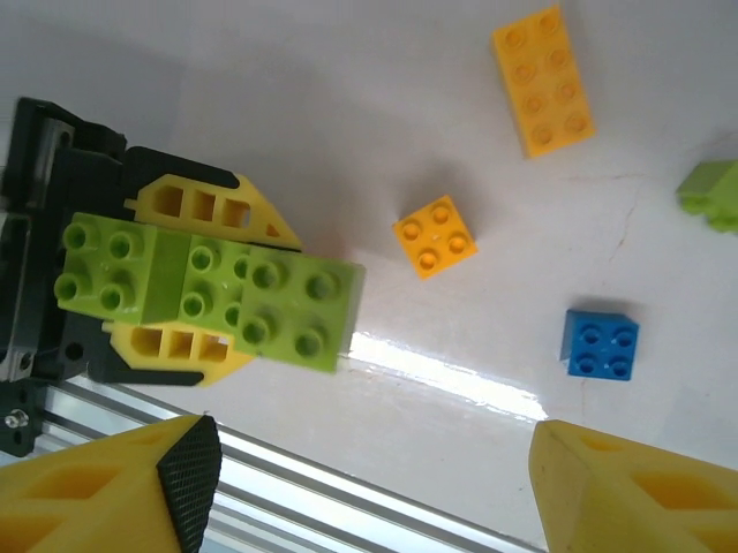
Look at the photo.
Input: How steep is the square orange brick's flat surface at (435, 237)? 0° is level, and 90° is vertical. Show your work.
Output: Normal (right, down, forward): (-0.18, 0.17, -0.97)
Up: (-0.17, 0.19, -0.97)
Result: 1 deg
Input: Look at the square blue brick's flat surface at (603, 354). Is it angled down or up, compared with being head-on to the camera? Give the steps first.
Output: Normal (right, down, forward): (-0.21, 0.16, -0.97)
Result: down
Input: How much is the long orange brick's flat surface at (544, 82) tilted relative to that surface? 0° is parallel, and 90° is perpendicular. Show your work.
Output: Normal (right, down, forward): (-0.19, 0.19, -0.96)
Other normal: (-0.21, 0.16, -0.97)
Result: 2 deg
